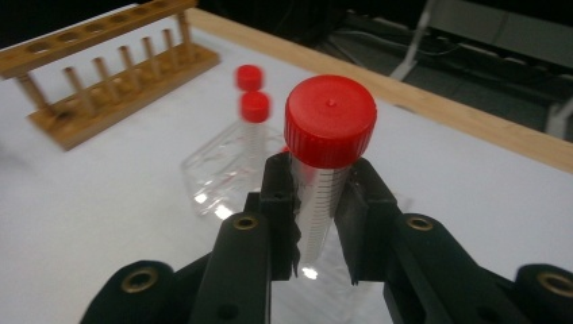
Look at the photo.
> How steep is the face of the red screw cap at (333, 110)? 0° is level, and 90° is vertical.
11°
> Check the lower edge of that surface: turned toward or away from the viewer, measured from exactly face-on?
Toward
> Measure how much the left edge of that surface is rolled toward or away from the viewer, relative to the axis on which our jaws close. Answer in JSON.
{"direction": "none", "degrees": 0}
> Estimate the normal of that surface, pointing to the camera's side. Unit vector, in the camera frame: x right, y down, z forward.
[0.01, -0.51, -0.86]
